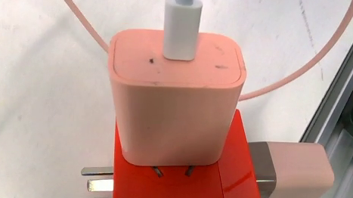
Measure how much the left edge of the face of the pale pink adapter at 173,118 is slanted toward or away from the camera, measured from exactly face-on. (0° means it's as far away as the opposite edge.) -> 4° toward the camera.
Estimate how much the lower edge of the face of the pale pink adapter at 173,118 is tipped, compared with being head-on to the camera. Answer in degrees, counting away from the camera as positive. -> 45
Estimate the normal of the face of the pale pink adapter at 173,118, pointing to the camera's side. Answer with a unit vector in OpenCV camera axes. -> [0.05, 0.66, -0.75]
